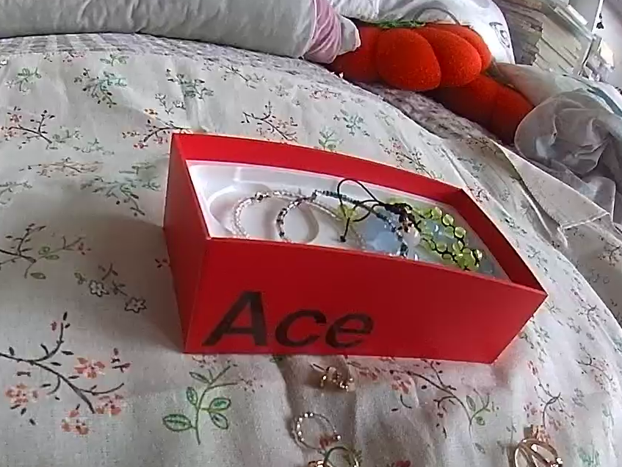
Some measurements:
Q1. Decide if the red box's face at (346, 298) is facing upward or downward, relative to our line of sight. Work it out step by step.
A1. Normal (right, down, forward): [0.31, 0.58, -0.75]
Result: Down.

